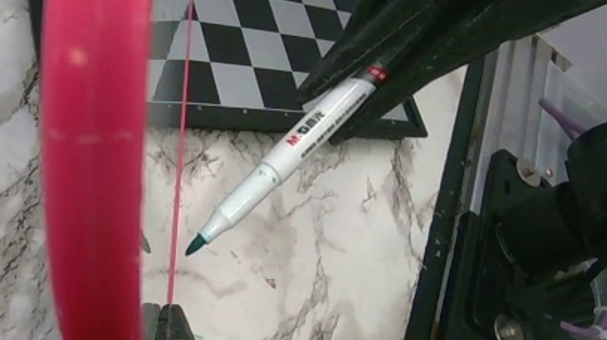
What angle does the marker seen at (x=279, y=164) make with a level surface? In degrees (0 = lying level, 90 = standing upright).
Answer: 24 degrees.
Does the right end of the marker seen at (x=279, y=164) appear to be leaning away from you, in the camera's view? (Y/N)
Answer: Y
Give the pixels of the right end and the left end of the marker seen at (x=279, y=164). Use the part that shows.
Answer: (x=380, y=65) and (x=186, y=255)
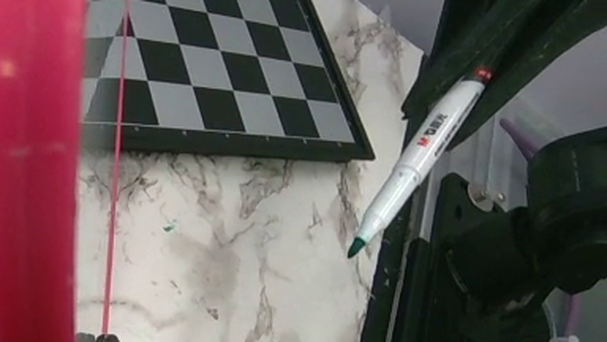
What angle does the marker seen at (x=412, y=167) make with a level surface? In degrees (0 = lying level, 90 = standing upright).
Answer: 20 degrees.
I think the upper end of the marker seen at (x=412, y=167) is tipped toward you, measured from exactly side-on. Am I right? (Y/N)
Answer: N
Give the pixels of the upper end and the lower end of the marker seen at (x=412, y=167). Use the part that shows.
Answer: (x=482, y=65) and (x=349, y=258)
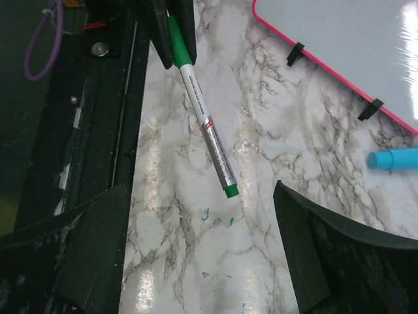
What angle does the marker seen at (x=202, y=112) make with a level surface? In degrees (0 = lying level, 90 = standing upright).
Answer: 9 degrees.
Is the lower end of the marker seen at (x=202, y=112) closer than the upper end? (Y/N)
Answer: Y
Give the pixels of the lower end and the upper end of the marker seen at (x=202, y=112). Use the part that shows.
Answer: (x=232, y=196) and (x=167, y=17)
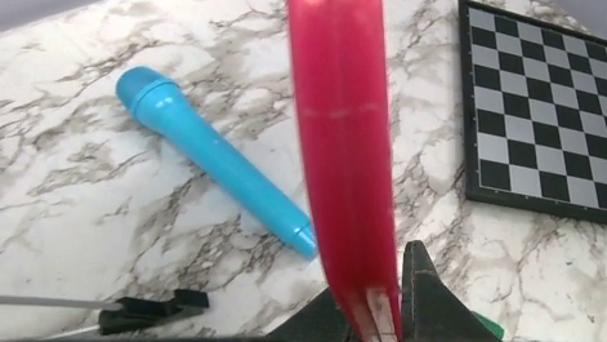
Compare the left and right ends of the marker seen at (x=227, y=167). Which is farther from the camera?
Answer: Left.
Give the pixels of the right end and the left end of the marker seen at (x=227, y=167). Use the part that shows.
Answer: (x=318, y=250) and (x=124, y=73)
